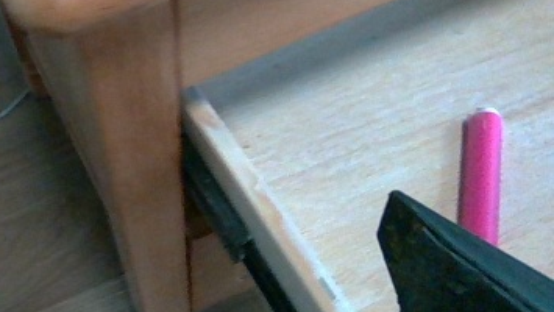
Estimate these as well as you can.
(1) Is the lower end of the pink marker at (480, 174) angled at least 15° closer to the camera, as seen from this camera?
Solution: Yes
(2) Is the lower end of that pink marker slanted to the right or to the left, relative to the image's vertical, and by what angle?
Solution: 3° left
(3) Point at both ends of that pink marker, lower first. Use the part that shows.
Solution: (477, 241) and (483, 108)
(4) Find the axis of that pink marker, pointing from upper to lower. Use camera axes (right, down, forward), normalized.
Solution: (-0.19, 0.87, -0.46)
